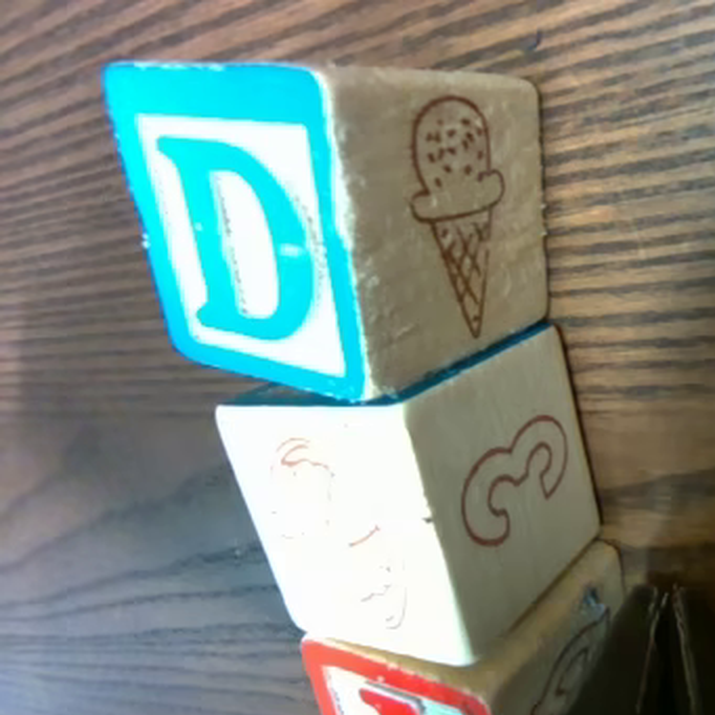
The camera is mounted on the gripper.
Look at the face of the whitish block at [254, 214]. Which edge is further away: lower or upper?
Lower.
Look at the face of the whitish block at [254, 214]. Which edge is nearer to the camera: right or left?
Right.
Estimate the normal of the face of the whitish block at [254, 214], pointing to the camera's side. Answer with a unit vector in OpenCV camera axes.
x=-0.71, y=0.31, z=-0.63
